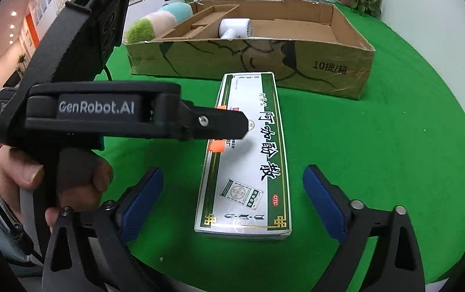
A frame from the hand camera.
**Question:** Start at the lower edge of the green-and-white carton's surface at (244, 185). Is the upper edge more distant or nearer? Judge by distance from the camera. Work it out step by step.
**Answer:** Normal (right, down, forward): x=-0.10, y=-0.57, z=-0.82
Result: more distant

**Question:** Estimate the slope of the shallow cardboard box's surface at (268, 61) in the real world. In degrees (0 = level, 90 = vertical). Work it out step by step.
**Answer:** Normal (right, down, forward): x=-0.29, y=0.81, z=-0.51
Up: x=-0.10, y=-0.56, z=-0.82
Result: 90°

